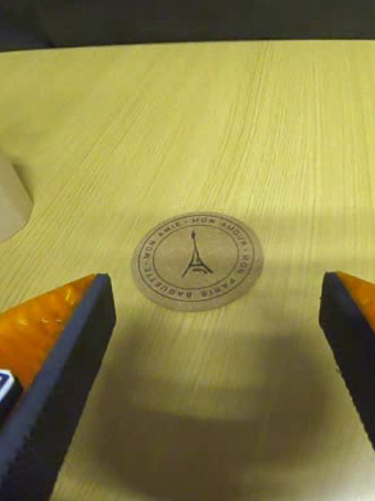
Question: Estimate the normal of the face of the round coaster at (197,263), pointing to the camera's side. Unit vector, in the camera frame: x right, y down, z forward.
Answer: (-0.19, -0.53, -0.83)

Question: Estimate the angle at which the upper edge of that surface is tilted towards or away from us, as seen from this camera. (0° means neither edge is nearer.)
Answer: 31 degrees away

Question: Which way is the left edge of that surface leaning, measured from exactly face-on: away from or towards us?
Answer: away

